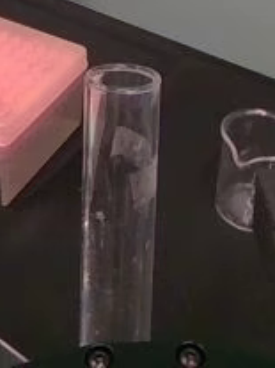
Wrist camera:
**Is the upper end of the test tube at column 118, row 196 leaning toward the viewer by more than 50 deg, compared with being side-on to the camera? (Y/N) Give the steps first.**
Ends: upper column 119, row 64; lower column 117, row 345
Axis, lower to upper (right, down, forward): (0.02, -0.89, -0.46)
Result: N

